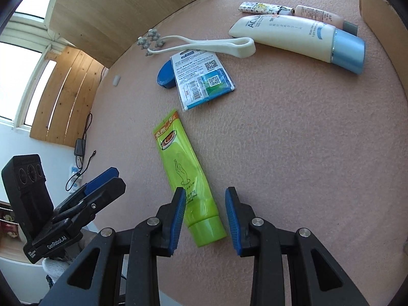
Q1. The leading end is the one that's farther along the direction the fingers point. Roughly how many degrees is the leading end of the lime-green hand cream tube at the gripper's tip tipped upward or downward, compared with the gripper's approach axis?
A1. Up by 38°.

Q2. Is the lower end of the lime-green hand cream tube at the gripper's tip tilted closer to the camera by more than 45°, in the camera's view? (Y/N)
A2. N

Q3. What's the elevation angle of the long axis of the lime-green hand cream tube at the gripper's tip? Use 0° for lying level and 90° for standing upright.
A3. 4°.

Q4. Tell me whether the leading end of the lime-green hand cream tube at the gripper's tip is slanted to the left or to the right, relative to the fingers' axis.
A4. Left.

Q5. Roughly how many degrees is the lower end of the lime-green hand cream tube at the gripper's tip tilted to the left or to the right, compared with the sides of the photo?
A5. Right by 24°.

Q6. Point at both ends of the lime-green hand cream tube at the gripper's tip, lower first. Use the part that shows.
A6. x=215, y=240 and x=160, y=114

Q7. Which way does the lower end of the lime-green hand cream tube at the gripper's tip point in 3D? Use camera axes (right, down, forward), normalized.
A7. [0.41, 0.74, -0.54]

